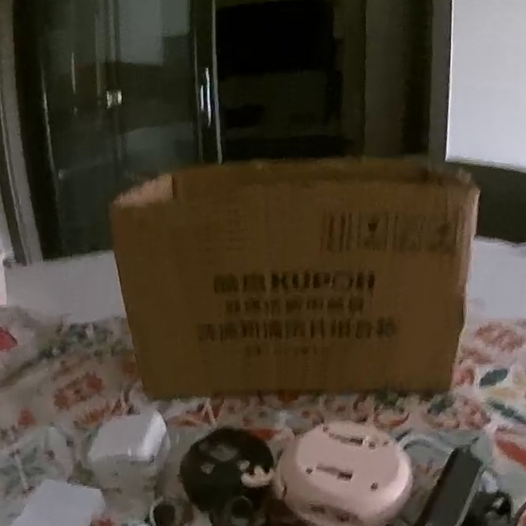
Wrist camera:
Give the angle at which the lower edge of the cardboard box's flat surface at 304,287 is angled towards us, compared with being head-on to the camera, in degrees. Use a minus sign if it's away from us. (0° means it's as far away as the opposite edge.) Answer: -23
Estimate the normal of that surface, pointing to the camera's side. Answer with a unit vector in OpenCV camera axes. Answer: [-0.13, 0.34, -0.93]
